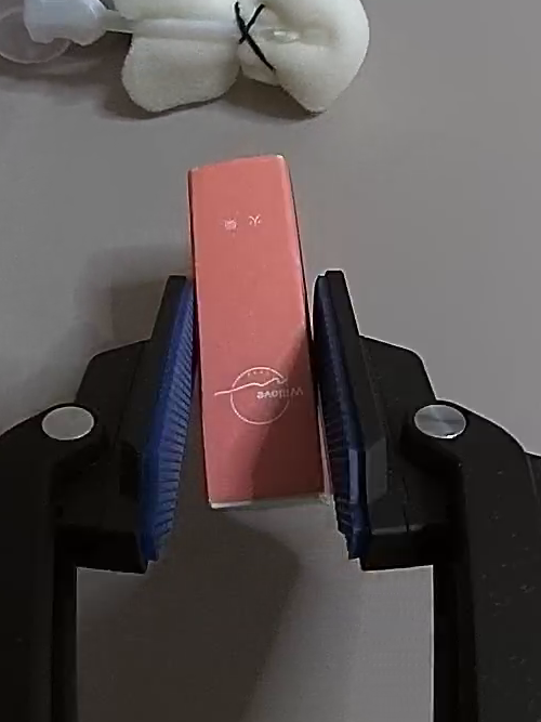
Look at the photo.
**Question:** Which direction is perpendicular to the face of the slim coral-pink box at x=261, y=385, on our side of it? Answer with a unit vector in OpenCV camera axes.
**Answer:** [-0.10, -0.30, -0.95]

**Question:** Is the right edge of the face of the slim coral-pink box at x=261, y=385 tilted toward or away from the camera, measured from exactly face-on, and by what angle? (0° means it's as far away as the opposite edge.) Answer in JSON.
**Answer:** {"direction": "toward", "degrees": 7}

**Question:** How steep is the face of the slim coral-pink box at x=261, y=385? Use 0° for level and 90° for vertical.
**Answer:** 10°

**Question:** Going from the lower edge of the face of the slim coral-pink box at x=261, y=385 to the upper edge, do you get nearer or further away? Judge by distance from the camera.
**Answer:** further away

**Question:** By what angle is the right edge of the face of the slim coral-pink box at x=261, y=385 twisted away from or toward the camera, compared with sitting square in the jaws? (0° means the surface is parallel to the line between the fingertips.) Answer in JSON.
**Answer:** {"direction": "toward", "degrees": 7}

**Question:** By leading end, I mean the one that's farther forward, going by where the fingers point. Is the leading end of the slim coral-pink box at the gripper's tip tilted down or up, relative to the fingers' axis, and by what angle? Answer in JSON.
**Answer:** {"direction": "up", "degrees": 36}

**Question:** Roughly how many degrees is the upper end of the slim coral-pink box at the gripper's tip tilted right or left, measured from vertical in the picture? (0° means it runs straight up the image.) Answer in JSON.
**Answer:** {"direction": "left", "degrees": 2}

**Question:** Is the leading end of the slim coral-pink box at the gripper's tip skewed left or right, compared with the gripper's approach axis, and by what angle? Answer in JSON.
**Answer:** {"direction": "left", "degrees": 3}

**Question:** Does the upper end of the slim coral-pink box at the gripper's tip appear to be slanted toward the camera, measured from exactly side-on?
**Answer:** no

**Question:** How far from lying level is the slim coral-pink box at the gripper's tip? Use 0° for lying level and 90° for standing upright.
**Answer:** 3°

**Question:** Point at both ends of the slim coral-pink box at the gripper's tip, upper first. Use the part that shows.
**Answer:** x=247, y=157 and x=260, y=504

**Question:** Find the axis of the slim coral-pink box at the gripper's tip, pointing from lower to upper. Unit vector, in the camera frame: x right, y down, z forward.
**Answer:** [-0.05, -0.94, 0.33]

